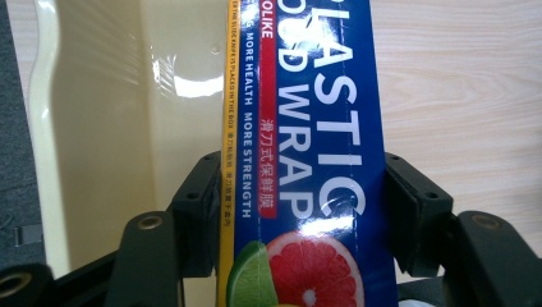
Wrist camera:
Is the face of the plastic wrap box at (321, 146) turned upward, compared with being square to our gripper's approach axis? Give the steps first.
Normal (right, down, forward): [0.06, -0.26, -0.96]
Fingers: [0.00, -0.30, 0.95]
Result: Yes.
